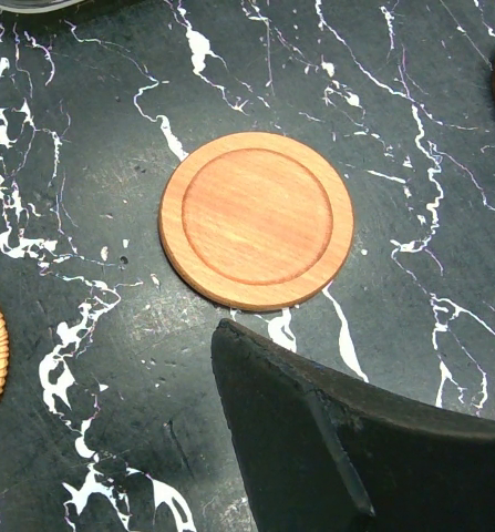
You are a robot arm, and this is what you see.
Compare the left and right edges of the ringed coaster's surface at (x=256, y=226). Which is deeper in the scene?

The right edge.

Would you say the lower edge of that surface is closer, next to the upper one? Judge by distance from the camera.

Yes.

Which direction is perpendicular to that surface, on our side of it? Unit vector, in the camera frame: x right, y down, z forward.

x=0.21, y=-0.27, z=-0.94

